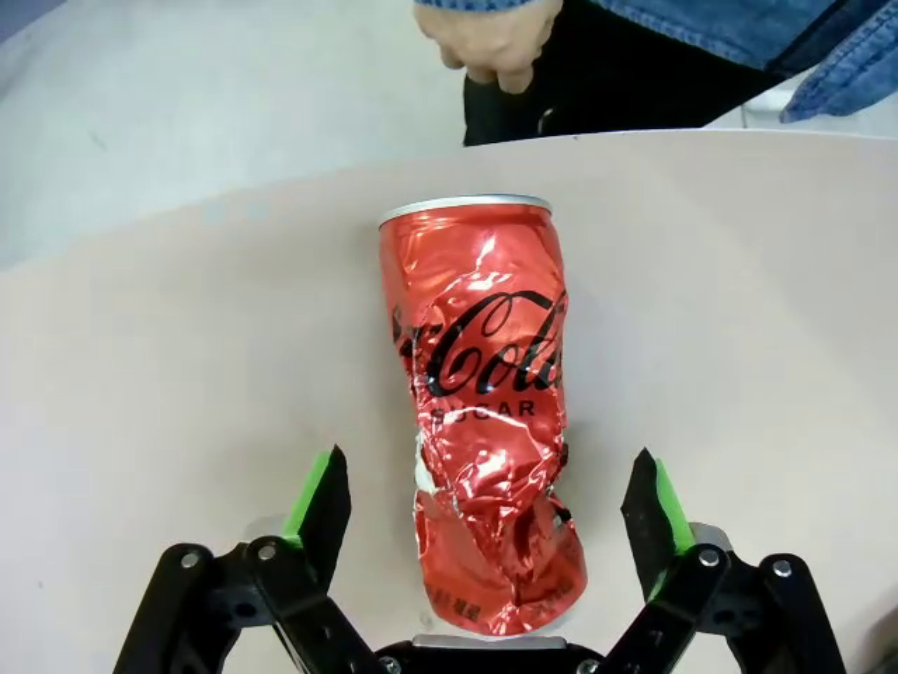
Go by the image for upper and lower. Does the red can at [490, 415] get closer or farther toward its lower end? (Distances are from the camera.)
Farther.
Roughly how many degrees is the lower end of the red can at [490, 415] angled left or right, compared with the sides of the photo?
4° right.
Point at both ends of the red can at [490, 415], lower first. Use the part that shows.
[505, 635] and [471, 195]
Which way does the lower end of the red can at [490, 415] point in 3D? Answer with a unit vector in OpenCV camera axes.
(0.09, 0.99, 0.08)
